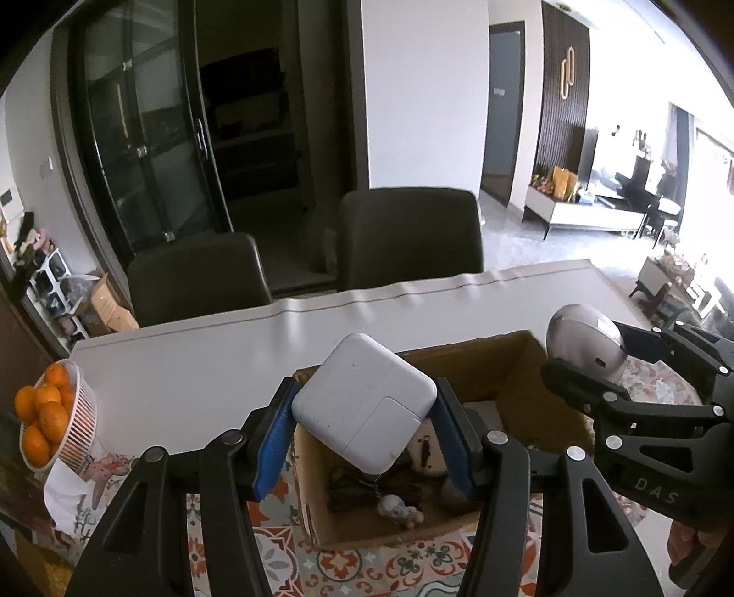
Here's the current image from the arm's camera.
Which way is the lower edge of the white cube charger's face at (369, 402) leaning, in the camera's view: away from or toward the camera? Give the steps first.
Normal (right, down, forward): x=0.08, y=-0.55, z=-0.83
Result: toward

